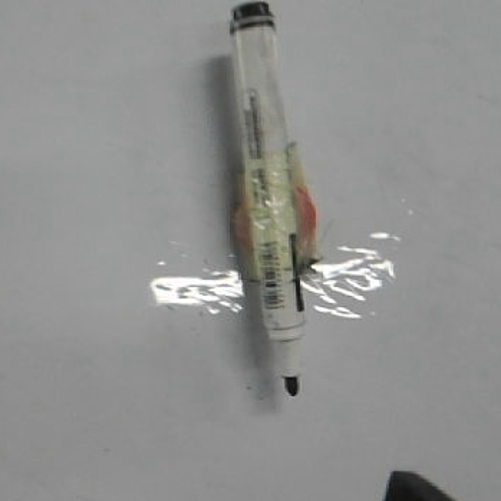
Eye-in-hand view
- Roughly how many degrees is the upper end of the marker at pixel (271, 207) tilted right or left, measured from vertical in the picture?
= 6 deg left
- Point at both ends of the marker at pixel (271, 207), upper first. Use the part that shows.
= (251, 2) and (291, 395)
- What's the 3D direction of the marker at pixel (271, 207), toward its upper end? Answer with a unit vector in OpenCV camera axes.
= (-0.11, -0.99, -0.05)
